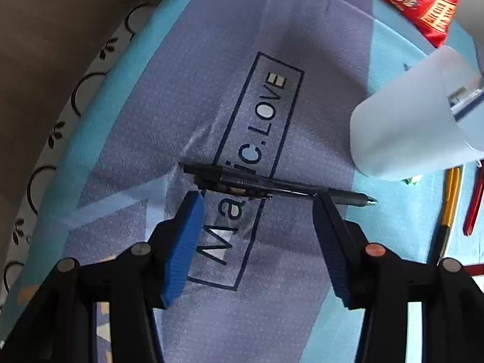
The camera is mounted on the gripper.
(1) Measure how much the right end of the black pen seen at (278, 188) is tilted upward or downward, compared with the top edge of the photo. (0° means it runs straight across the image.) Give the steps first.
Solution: Ends: right (376, 198); left (181, 173)
Result: 7° down
